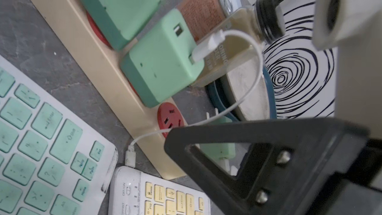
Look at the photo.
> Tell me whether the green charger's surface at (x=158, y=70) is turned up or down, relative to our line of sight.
Down.
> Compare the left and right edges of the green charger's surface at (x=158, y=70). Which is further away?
Left.
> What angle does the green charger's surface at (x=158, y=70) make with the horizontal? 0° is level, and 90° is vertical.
88°.
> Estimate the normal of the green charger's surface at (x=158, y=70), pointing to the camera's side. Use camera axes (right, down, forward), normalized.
[-0.27, 0.43, -0.86]
